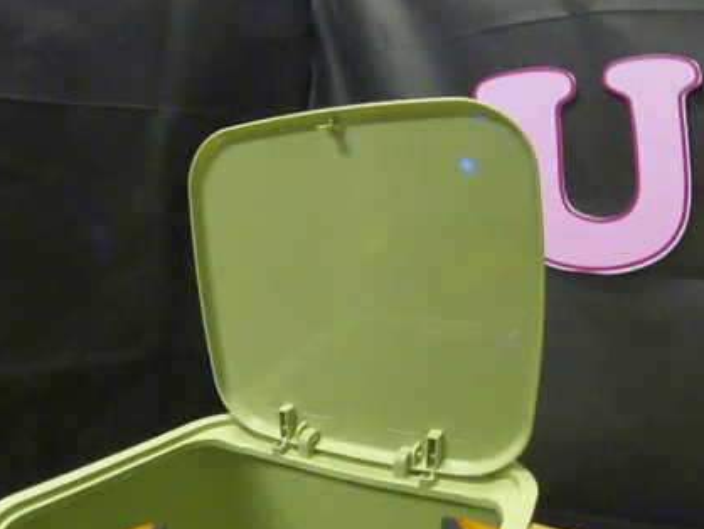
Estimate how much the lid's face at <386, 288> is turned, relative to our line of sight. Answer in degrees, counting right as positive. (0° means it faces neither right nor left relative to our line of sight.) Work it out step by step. Normal (right, down, forward): x=-0.49, y=0.13, z=-0.86
Result: -27
